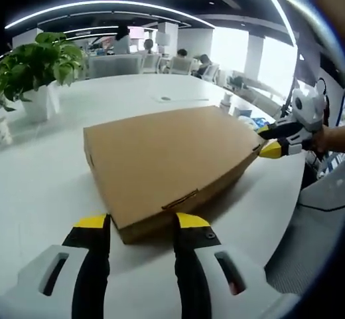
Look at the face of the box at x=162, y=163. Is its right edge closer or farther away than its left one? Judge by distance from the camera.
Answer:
farther away
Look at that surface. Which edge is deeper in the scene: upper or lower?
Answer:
upper
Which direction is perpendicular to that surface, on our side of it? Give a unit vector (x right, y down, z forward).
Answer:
(0.19, -0.70, -0.69)
